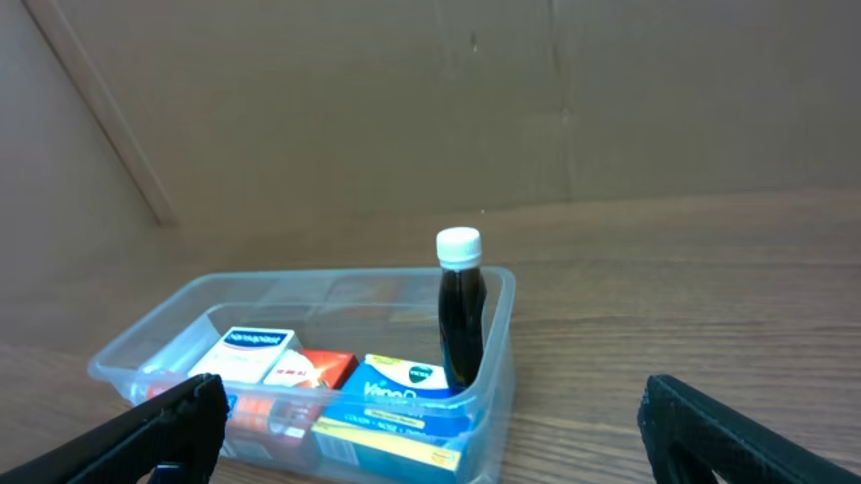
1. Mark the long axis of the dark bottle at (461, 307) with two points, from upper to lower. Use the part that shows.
(463, 227) and (460, 390)
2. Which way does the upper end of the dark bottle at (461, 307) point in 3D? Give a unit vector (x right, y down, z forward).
x=0.00, y=-0.99, z=-0.15
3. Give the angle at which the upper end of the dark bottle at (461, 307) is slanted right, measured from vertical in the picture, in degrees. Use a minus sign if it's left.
1
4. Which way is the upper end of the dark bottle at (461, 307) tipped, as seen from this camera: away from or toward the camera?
toward
